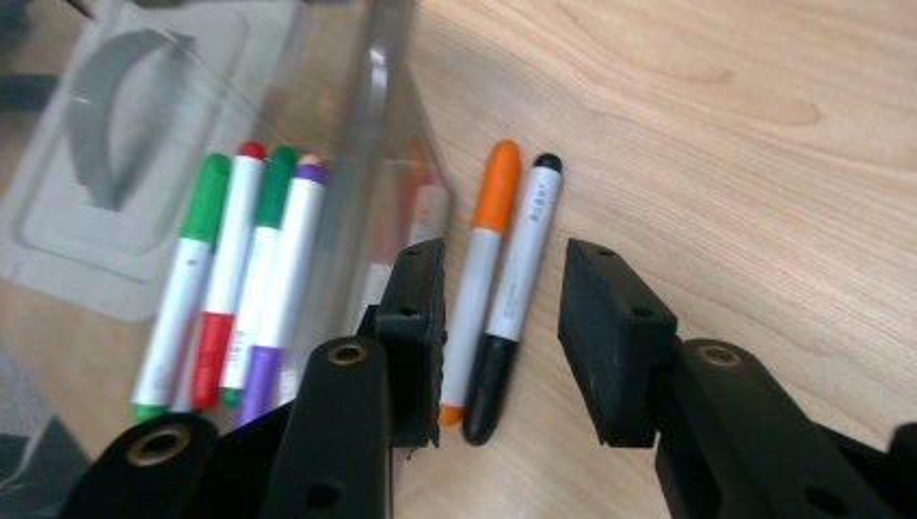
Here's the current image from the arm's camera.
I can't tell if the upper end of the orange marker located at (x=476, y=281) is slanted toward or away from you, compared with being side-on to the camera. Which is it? away
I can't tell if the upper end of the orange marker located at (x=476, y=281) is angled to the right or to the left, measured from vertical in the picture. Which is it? right
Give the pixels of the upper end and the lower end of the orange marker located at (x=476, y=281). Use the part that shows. (x=510, y=141) and (x=442, y=424)
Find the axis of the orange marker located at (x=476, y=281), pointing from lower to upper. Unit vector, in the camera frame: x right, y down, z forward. x=0.24, y=-0.95, z=0.18
